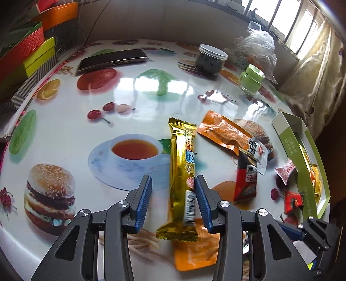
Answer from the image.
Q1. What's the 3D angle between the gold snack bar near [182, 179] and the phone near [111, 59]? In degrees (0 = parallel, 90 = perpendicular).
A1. 63 degrees

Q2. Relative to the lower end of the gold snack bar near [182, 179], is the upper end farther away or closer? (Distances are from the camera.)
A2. farther away

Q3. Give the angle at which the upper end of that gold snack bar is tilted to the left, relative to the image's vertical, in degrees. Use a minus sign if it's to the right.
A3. -1

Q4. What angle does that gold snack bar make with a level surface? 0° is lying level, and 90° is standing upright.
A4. 3 degrees

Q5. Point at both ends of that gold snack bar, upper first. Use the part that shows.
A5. [182, 117] and [180, 241]

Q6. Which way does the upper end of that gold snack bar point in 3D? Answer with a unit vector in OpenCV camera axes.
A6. (0.04, -0.81, 0.59)

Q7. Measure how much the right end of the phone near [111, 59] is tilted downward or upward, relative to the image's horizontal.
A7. 12 degrees up

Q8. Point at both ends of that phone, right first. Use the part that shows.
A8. [147, 54] and [75, 68]

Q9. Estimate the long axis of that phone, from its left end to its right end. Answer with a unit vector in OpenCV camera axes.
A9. (0.90, -0.26, 0.36)

